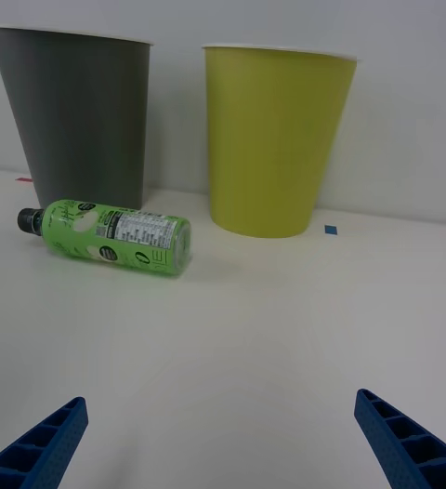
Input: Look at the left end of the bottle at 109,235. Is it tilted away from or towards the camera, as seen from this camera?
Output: away
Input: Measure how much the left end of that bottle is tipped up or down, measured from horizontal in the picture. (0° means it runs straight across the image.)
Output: up by 10°
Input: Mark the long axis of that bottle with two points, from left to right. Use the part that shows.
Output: 17,218 and 190,249
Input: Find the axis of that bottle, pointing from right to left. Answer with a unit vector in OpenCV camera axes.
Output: [-0.97, -0.17, 0.20]
